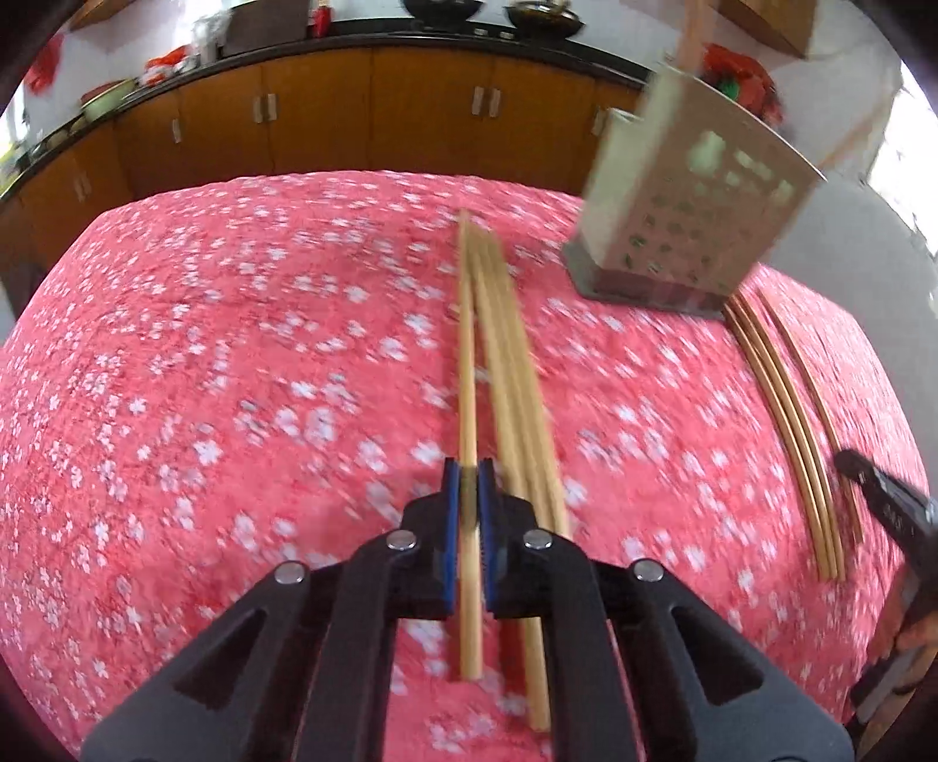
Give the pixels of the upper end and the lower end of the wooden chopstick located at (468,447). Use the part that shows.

(464,211) and (472,680)

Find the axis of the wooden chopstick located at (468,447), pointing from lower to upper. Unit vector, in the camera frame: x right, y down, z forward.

[-0.02, -0.82, 0.58]

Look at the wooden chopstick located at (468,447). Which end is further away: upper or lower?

The upper end.

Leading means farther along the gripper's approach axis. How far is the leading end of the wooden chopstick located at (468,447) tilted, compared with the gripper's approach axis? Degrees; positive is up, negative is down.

40

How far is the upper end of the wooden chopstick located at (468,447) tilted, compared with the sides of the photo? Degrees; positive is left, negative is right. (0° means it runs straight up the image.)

1

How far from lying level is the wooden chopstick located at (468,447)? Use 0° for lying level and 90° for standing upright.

0°.

